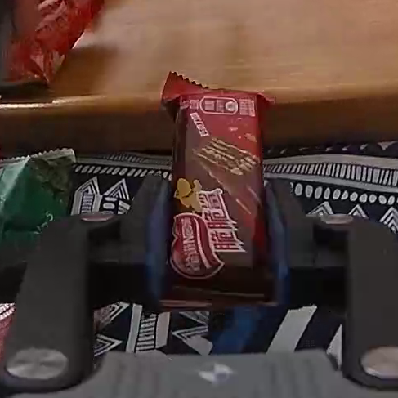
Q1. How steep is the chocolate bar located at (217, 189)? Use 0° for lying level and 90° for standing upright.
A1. 1 deg.

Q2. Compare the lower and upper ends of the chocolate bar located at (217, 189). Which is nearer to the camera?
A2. Lower.

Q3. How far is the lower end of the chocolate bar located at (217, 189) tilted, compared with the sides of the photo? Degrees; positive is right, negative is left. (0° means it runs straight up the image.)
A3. 1

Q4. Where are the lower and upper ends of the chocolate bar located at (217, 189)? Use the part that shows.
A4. (218, 304) and (216, 73)

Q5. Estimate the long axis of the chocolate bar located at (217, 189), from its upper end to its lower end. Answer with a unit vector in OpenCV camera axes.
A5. (-0.02, 0.73, -0.69)

